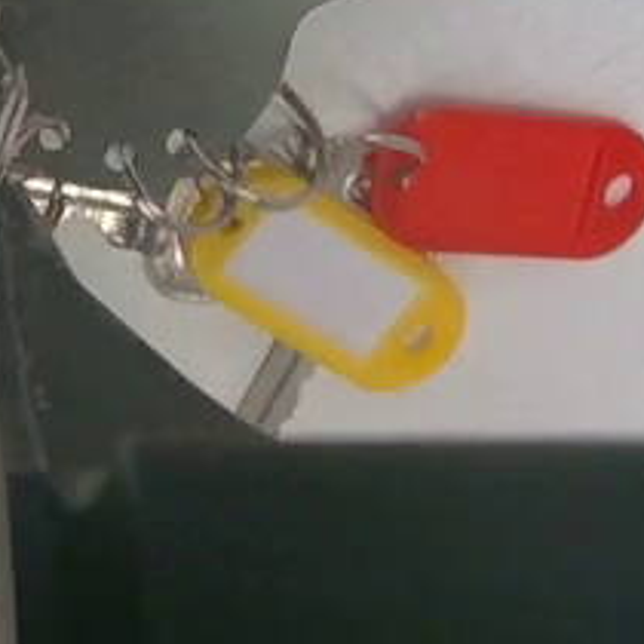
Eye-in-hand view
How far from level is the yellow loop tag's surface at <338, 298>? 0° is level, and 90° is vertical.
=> 1 degree
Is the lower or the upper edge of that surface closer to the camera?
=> The upper edge
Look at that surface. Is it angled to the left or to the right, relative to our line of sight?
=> To the right
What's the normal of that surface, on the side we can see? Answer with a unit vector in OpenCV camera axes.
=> (0.41, 0.45, -0.79)
